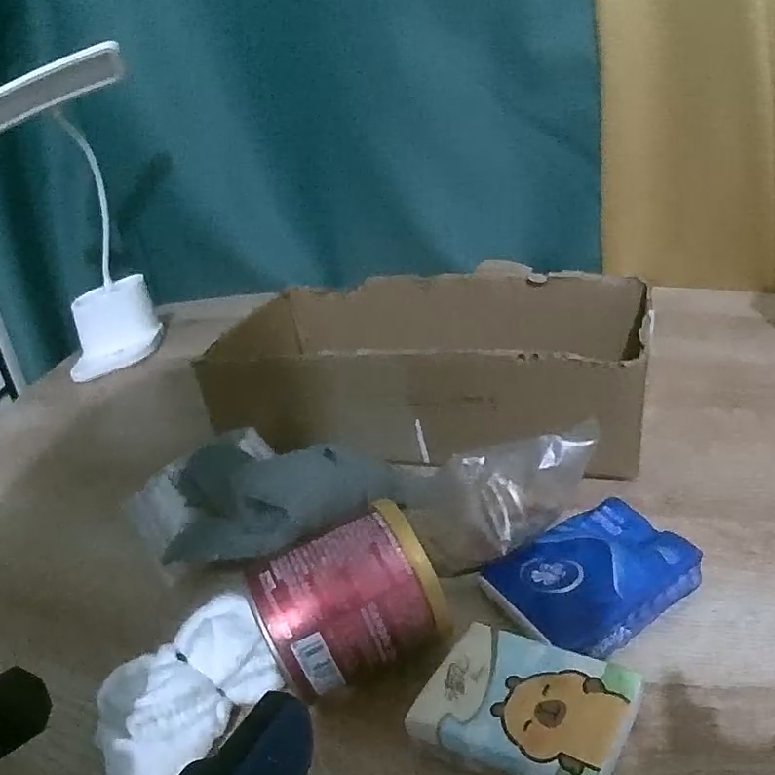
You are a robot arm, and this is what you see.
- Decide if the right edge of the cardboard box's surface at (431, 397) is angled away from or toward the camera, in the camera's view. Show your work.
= Normal (right, down, forward): x=-0.37, y=0.52, z=-0.77
Result: toward
